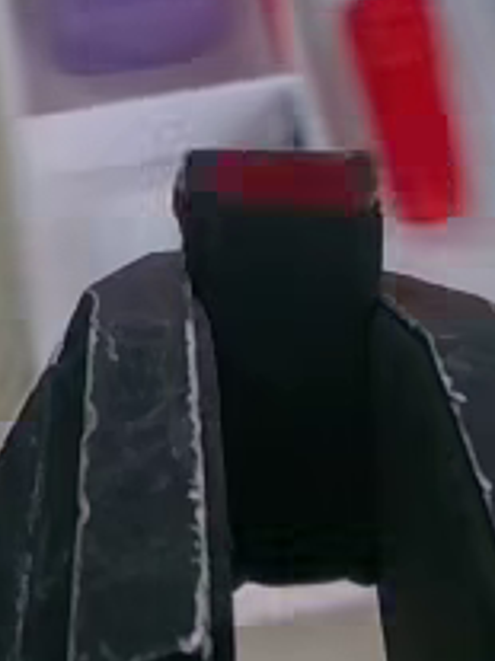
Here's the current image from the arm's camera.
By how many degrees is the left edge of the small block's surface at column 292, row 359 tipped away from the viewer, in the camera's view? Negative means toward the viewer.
-4

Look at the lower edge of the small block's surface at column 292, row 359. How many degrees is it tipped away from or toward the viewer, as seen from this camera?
away by 7°

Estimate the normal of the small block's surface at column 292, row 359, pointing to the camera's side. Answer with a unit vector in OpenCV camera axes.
x=0.03, y=0.11, z=-0.99

